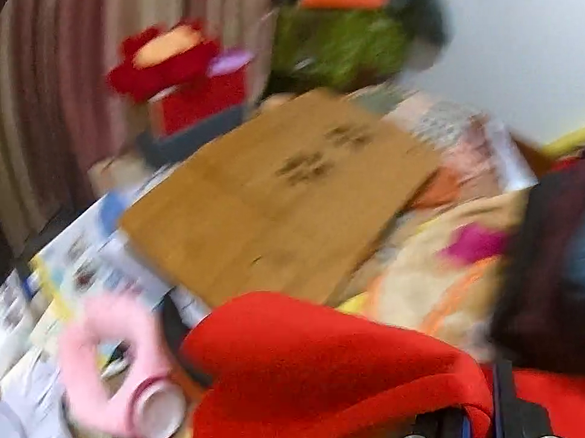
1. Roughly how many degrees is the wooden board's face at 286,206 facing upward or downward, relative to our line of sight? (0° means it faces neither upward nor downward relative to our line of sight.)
47° upward.
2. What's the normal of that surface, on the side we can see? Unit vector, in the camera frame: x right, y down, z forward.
x=0.06, y=-0.70, z=-0.71
